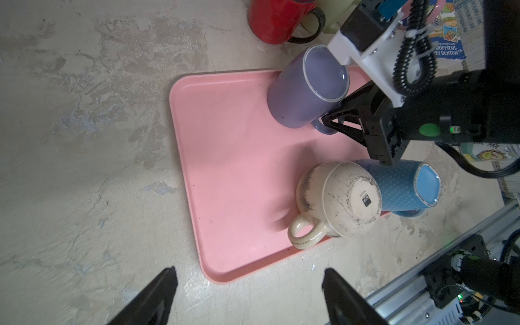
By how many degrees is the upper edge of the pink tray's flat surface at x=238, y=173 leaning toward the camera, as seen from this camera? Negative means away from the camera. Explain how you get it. Normal (right, down, forward): x=0.34, y=-0.10, z=-0.93
Result: -3
